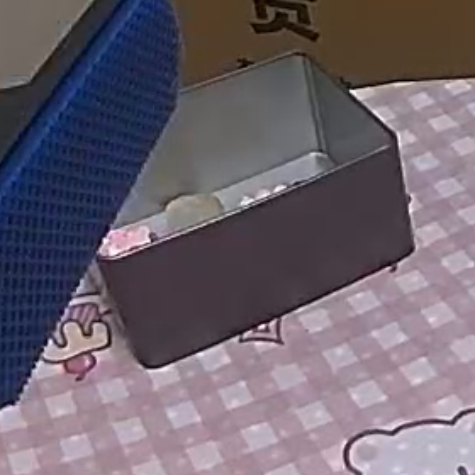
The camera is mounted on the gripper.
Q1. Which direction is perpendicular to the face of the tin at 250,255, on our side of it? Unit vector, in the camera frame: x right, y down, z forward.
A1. (0.43, 0.54, -0.72)

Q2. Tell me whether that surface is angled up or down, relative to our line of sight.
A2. Down.

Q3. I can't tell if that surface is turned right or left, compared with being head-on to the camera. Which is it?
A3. Right.

